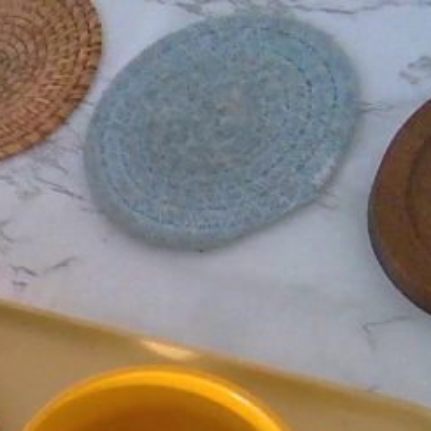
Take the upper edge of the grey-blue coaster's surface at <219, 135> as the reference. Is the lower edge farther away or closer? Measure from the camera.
Closer

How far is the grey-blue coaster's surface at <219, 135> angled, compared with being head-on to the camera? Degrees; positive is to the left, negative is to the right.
4

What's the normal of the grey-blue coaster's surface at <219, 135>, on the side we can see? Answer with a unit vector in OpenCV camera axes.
x=-0.05, y=-0.48, z=-0.88

